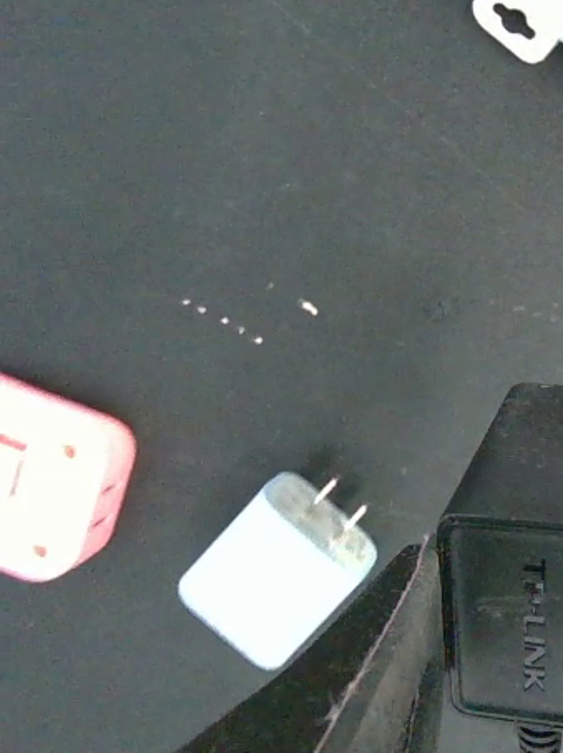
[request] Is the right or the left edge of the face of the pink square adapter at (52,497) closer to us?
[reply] Right.
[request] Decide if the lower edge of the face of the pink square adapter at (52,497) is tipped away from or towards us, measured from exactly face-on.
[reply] Away.
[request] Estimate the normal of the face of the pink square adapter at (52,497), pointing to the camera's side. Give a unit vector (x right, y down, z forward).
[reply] (-0.38, 0.15, -0.91)
